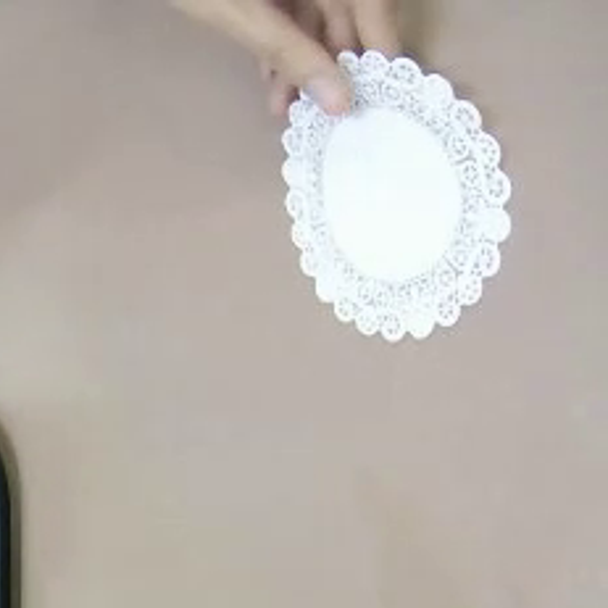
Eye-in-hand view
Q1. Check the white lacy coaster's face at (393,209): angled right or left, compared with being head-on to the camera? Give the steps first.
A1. Normal (right, down, forward): (-0.67, -0.10, -0.74)
Result: left

